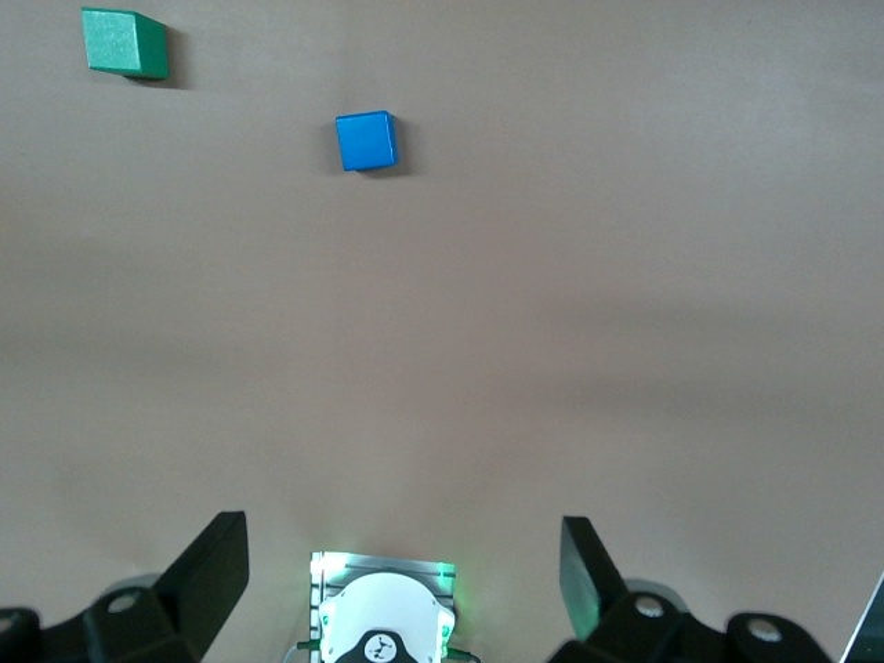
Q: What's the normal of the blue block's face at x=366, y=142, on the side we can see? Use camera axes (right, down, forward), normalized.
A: x=-0.06, y=0.35, z=-0.94
